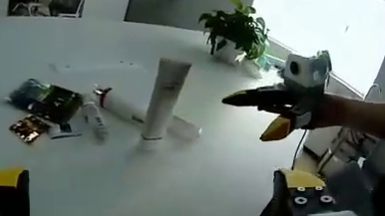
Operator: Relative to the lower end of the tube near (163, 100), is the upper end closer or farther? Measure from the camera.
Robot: Closer.
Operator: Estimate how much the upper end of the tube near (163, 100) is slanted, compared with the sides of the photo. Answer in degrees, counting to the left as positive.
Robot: -17
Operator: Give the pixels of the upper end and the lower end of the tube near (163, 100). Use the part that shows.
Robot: (176, 59) and (150, 141)
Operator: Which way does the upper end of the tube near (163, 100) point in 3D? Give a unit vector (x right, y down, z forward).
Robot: [0.32, -0.81, -0.48]
